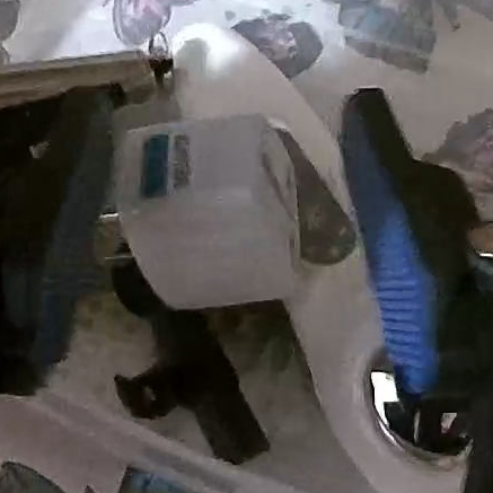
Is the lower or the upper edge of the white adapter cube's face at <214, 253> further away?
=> lower
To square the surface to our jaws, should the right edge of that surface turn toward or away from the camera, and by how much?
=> turn it toward the camera by 1 deg
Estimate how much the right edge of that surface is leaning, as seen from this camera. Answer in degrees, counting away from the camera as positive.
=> 1
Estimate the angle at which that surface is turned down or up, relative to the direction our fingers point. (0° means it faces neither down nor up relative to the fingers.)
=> down by 8 deg
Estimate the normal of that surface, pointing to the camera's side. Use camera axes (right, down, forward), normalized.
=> (0.05, 0.74, -0.67)
